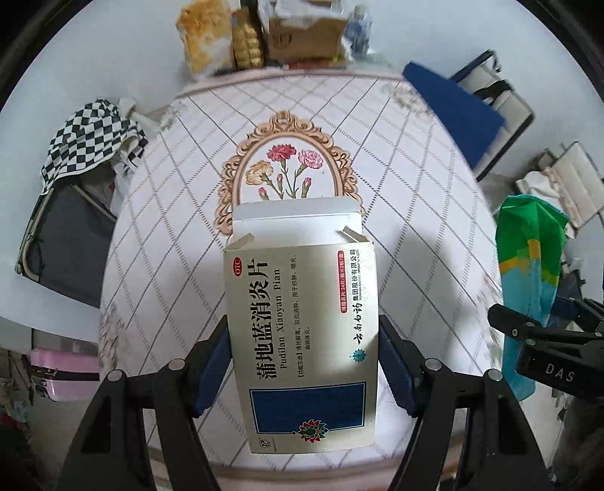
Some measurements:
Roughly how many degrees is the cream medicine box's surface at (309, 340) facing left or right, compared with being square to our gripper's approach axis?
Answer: left by 2°
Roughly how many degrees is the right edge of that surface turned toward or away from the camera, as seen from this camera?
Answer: 0°
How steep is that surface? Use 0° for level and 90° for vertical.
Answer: 16°
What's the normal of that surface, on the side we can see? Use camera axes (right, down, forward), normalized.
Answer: x=-0.03, y=-0.13, z=-0.99
